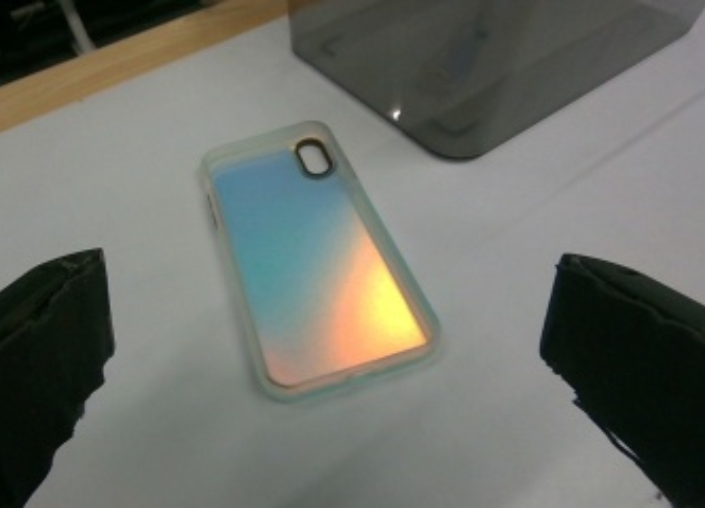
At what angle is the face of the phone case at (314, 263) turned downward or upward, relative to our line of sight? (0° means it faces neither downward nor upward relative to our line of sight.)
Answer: 35 deg up.
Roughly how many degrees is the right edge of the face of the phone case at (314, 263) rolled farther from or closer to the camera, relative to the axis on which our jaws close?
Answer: 5 deg closer.
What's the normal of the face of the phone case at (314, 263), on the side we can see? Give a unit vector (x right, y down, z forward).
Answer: x=0.03, y=-0.58, z=-0.81
